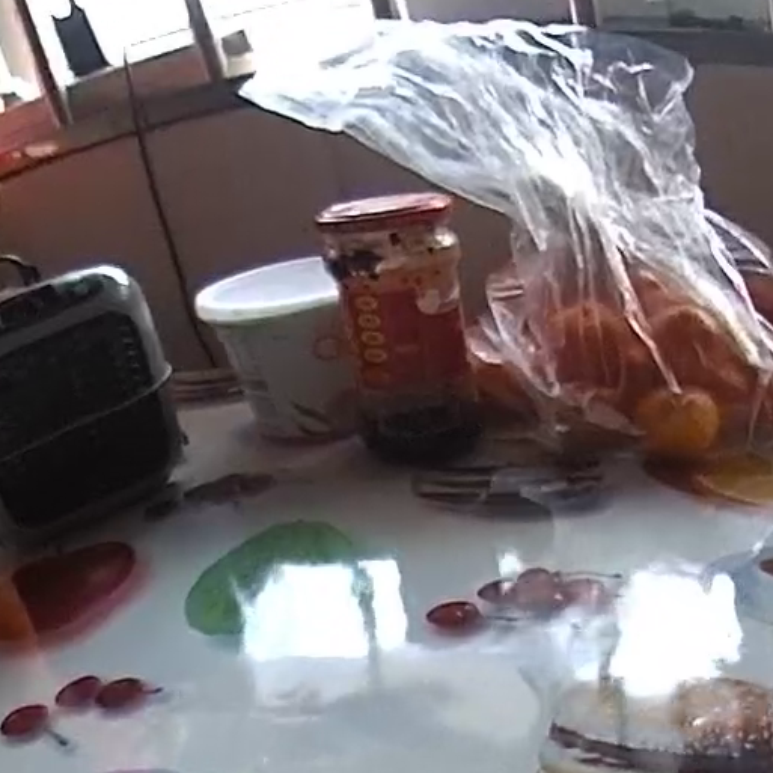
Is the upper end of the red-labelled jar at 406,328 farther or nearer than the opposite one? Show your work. Ends: upper 387,195; lower 422,462
Axis, lower to upper (right, down, forward): (-0.12, -0.94, -0.33)
Result: nearer
